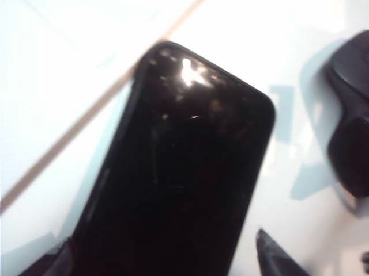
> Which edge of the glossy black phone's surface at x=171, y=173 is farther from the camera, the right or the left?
Right.
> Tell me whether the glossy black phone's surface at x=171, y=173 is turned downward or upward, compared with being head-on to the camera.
Down.
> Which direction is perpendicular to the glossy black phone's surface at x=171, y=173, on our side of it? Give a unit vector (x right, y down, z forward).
(0.39, 0.09, -0.92)
